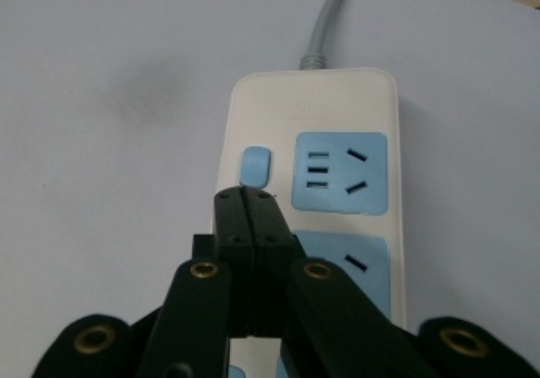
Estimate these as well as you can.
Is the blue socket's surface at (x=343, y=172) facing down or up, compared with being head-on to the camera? Up
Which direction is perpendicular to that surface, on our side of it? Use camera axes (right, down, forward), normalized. [-0.09, -0.38, -0.92]
